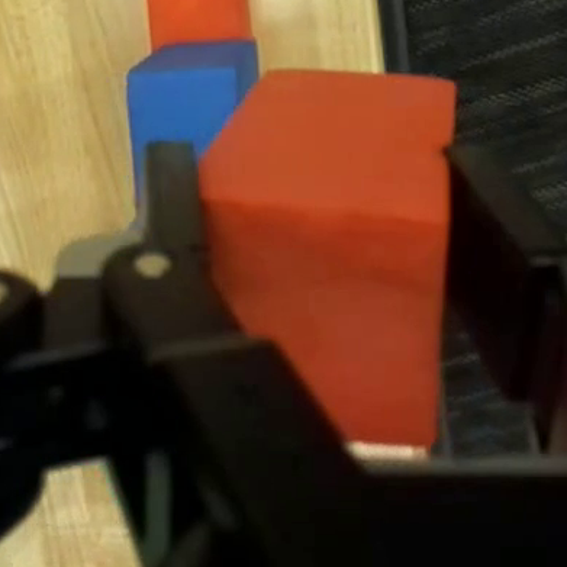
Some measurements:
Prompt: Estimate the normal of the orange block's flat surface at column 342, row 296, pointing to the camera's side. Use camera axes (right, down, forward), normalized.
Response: x=-0.12, y=0.41, z=-0.91

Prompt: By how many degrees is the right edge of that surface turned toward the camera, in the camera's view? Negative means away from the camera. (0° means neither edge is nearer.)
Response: 4

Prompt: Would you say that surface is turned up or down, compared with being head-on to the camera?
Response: Down.

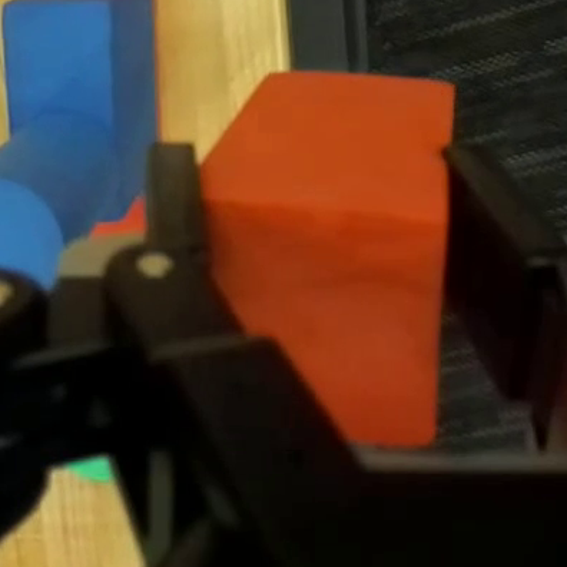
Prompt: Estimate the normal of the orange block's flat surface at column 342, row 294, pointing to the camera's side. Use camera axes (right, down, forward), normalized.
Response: x=-0.06, y=0.54, z=-0.84

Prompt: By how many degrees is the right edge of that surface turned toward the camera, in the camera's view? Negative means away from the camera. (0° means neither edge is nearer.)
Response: 1

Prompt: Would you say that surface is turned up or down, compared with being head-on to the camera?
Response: Down.

